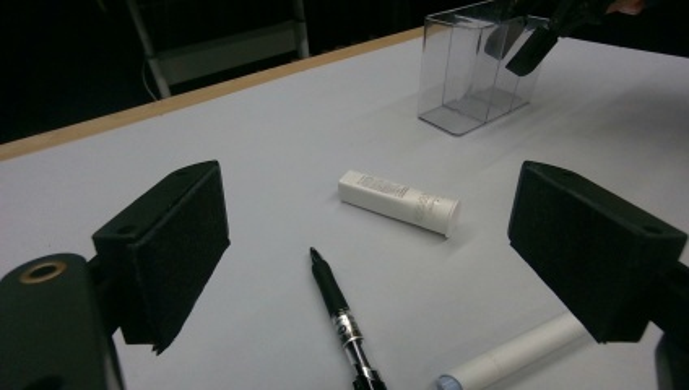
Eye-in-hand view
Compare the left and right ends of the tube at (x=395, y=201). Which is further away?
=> Left.
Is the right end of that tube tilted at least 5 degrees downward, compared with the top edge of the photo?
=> Yes.
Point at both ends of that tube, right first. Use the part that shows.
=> (x=456, y=220) and (x=337, y=183)
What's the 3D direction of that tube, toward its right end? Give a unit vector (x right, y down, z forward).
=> [0.84, 0.27, -0.48]
